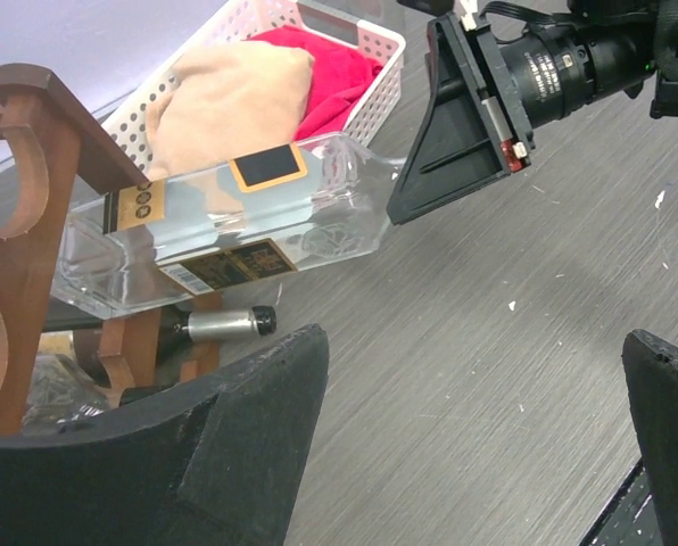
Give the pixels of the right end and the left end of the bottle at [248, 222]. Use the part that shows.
[406, 175] and [46, 283]
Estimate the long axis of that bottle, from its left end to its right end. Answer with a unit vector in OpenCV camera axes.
x=0.93, y=-0.29, z=-0.24
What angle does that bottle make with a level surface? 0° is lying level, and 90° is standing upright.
10°
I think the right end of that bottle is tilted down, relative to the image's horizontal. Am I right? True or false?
False
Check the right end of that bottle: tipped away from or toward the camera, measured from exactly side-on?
Toward
